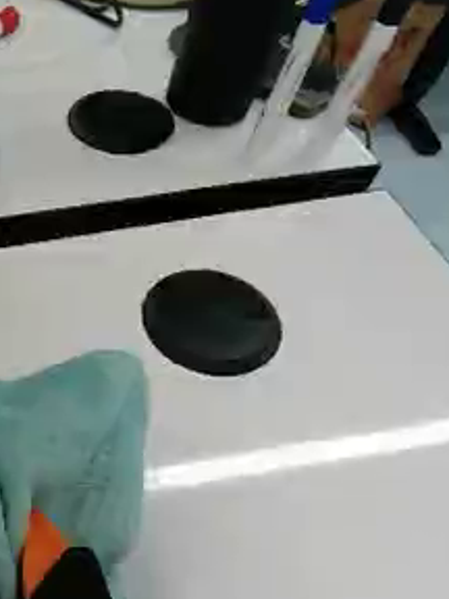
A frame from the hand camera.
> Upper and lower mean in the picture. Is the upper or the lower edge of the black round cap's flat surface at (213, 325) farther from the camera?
The upper edge
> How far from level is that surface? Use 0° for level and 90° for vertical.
1 degree
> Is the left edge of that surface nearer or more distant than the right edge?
Nearer
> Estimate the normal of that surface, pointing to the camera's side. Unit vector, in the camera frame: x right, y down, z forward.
[0.32, -0.67, -0.67]
